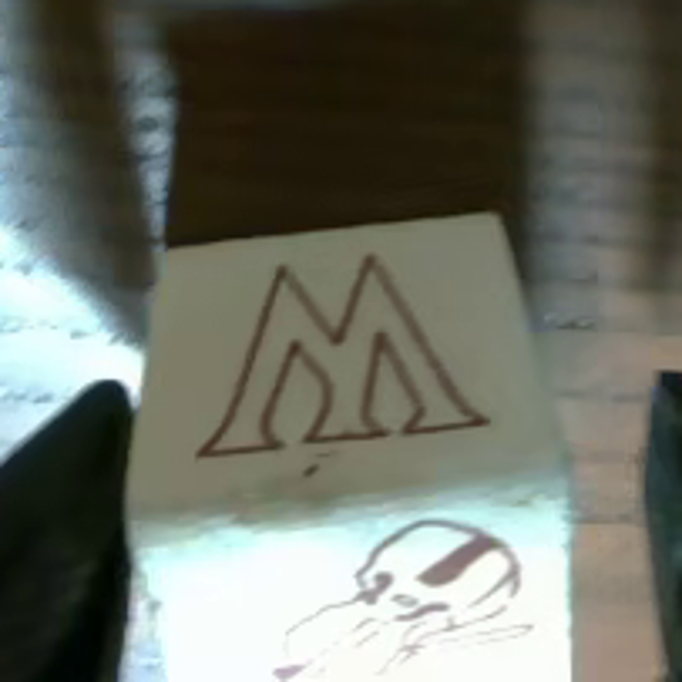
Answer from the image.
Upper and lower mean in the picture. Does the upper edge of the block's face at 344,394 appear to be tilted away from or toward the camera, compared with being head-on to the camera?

away

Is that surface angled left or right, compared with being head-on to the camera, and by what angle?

left by 4 deg

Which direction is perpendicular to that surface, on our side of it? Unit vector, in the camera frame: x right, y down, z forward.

[-0.06, -0.67, -0.74]

